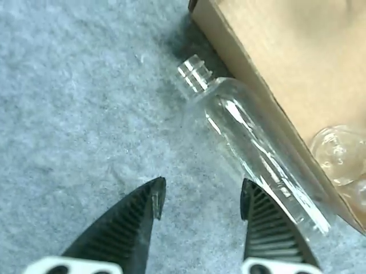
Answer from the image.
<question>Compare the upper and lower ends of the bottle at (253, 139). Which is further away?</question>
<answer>Lower.</answer>
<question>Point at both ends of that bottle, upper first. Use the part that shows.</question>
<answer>(185, 61) and (331, 230)</answer>
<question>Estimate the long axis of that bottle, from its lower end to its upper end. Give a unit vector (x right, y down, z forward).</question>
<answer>x=-0.67, y=-0.72, z=-0.16</answer>
